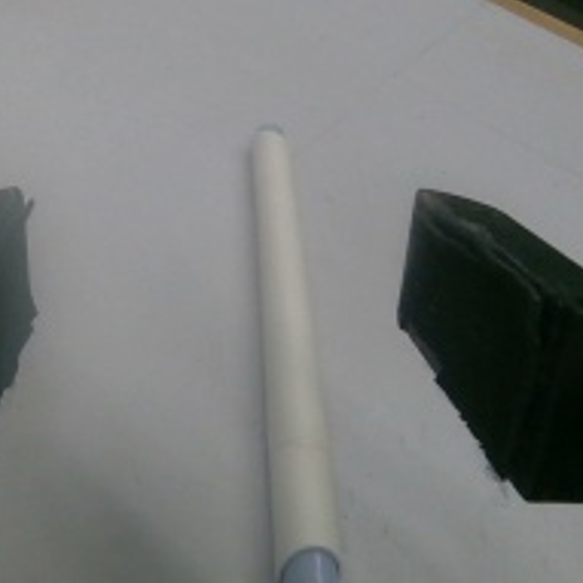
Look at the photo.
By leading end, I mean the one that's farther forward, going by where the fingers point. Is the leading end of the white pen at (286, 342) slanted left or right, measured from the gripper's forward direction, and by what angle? 4° right.
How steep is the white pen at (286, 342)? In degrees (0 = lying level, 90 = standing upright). 1°.
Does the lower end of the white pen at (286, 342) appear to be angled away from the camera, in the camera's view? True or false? False.
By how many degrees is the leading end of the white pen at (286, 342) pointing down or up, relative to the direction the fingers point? 24° up.
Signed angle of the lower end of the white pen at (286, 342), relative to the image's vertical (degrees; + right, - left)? 6
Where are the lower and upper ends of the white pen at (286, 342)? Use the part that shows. (309, 581) and (265, 129)
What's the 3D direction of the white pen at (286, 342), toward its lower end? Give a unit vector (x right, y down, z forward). x=0.08, y=0.74, z=-0.66
